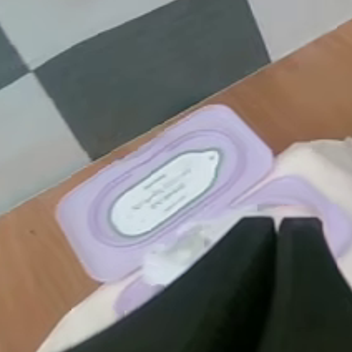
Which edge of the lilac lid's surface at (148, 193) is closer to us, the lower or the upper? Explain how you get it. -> Normal (right, down, forward): [-0.36, -0.52, -0.77]
Result: the lower edge
